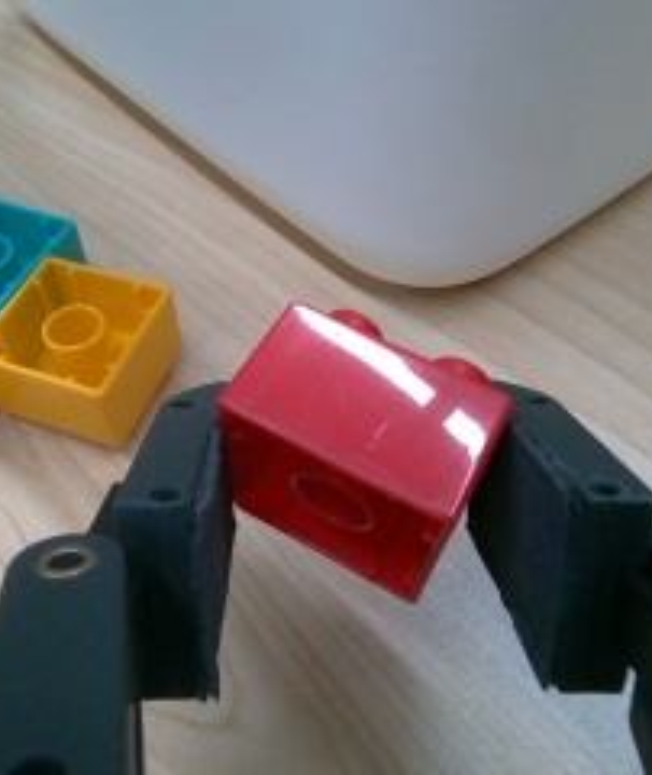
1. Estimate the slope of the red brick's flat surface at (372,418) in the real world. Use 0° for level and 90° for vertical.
7°
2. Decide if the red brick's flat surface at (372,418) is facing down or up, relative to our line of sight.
up
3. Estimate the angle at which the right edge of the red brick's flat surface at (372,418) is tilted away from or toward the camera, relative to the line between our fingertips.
toward by 1°
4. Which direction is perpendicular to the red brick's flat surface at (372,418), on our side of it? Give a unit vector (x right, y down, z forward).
[0.03, -0.51, -0.86]
